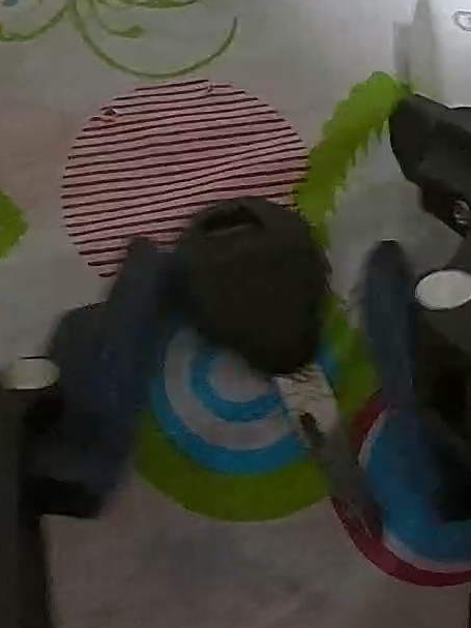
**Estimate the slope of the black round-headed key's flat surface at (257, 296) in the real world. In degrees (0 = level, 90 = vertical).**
10°

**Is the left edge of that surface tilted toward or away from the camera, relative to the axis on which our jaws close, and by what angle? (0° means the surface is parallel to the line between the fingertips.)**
3° away from the camera

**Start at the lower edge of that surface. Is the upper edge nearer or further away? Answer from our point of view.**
further away

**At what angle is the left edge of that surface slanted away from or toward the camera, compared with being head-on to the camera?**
2° away from the camera

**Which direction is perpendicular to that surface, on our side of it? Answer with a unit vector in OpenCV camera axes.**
x=-0.06, y=-0.22, z=-0.97

